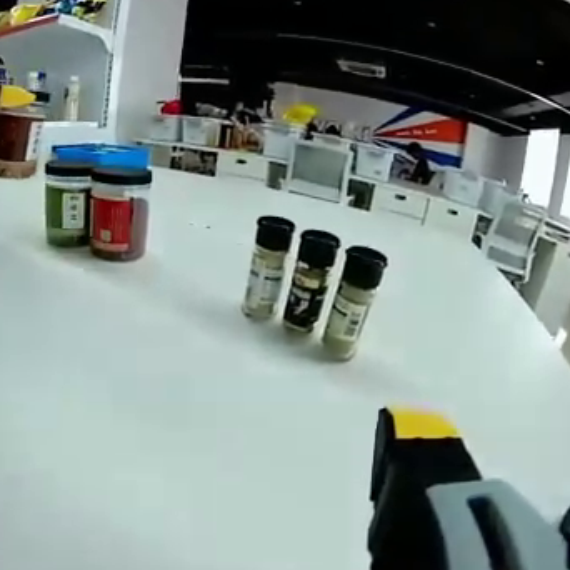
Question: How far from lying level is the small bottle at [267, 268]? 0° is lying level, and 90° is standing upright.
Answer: 88 degrees.

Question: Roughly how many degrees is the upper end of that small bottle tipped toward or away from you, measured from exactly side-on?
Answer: 21 degrees toward me.

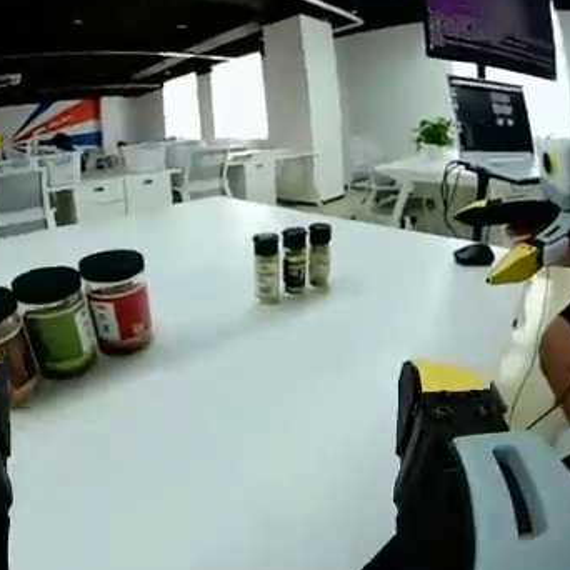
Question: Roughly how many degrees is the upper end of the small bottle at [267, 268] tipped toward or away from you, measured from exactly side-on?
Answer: 20 degrees toward me.

